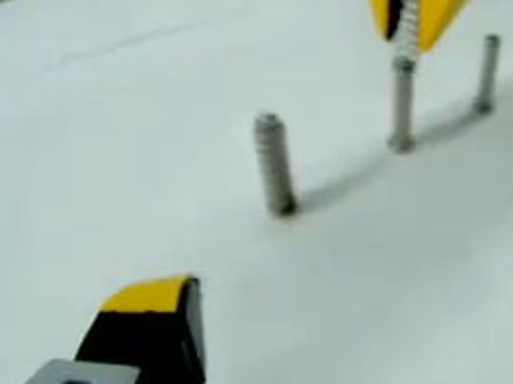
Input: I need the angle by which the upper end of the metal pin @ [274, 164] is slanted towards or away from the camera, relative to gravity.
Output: towards the camera by 1 deg
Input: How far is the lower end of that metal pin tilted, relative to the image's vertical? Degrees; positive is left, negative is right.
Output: -9
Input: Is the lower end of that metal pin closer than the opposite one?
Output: nope
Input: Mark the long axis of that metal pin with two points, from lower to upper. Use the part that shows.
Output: [283, 215] and [267, 113]
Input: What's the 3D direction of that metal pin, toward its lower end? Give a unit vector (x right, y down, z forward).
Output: [0.15, 0.72, 0.68]
